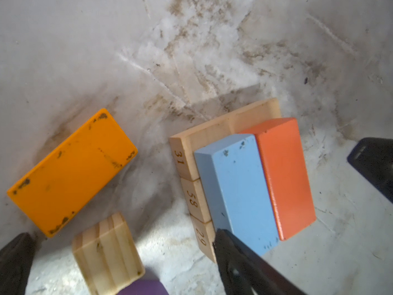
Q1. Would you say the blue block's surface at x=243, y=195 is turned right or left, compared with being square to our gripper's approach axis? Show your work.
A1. Normal (right, down, forward): x=0.56, y=0.07, z=-0.82
Fingers: x=-0.33, y=-0.49, z=0.81
Result: right

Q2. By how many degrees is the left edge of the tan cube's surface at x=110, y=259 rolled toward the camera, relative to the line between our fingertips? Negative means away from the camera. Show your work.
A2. Normal (right, down, forward): x=0.58, y=0.06, z=-0.81
Line between the fingertips: x=0.93, y=-0.01, z=0.37
Result: 14

